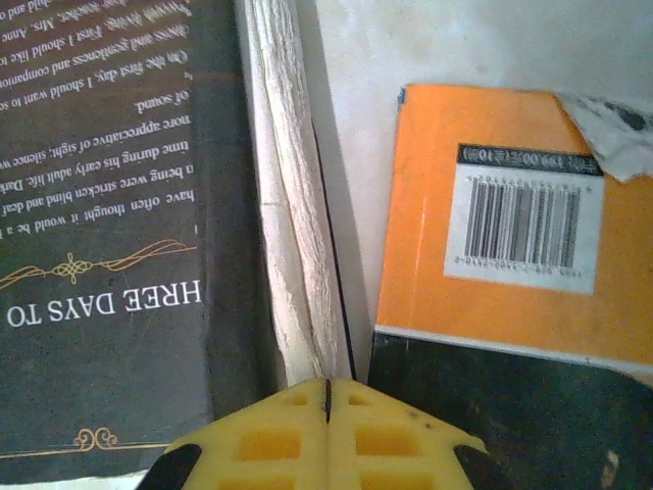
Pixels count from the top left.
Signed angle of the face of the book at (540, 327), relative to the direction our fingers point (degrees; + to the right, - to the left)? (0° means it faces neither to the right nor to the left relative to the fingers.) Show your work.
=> Normal (right, down, forward): [-0.15, -0.07, -0.99]
Fingers: [0.00, -0.43, 0.91]
Result: -10
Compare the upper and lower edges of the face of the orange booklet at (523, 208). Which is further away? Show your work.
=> Normal (right, down, forward): [-0.15, -0.07, -0.99]
Result: upper
